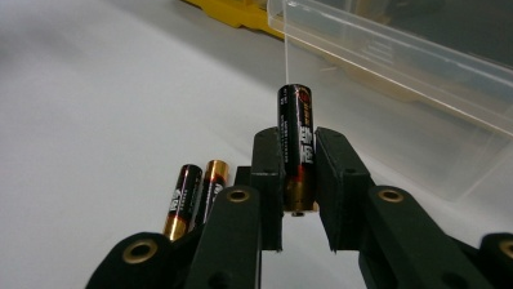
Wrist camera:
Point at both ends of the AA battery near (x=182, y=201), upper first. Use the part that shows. (x=192, y=165) and (x=172, y=240)
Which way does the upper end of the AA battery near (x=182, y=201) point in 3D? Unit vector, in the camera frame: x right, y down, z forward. [0.09, -0.81, 0.58]
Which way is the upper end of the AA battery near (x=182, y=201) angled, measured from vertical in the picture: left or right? right
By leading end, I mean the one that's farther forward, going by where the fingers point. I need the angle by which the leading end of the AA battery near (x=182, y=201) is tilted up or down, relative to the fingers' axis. up by 35 degrees
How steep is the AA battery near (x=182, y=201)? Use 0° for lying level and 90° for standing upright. 1 degree
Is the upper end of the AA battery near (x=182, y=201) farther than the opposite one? yes
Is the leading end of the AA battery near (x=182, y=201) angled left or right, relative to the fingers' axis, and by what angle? right by 4 degrees
